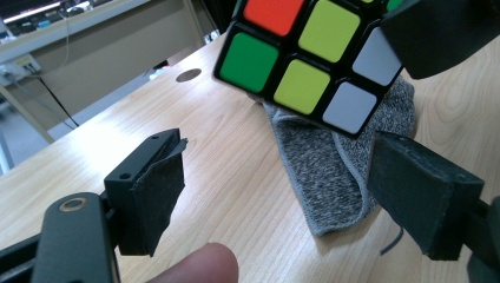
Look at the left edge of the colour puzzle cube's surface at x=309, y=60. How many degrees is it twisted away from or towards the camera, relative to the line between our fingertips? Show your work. Normal (right, down, forward): x=-0.13, y=0.41, z=-0.90
Line between the fingertips: x=1.00, y=0.00, z=0.00
Result: 8° away
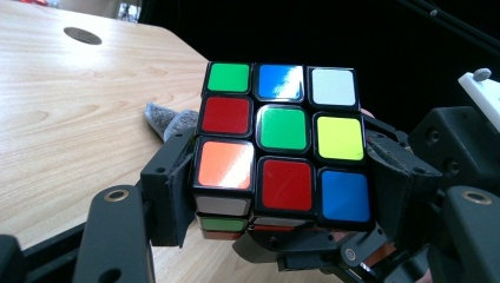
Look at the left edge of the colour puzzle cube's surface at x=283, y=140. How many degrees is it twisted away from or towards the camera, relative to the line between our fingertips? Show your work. Normal (right, down, forward): x=0.02, y=-0.37, z=-0.93
Line between the fingertips: x=1.00, y=0.00, z=0.00
Result: 1° towards
